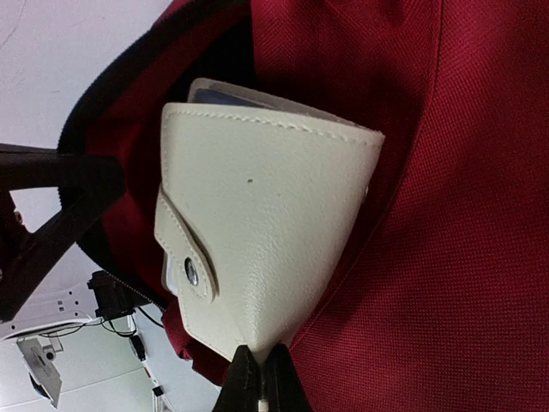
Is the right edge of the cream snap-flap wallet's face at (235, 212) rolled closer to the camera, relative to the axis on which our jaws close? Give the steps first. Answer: Normal (right, down, forward): x=-0.53, y=0.14, z=-0.84
Line between the fingertips: x=1.00, y=-0.01, z=0.02
Result: Yes
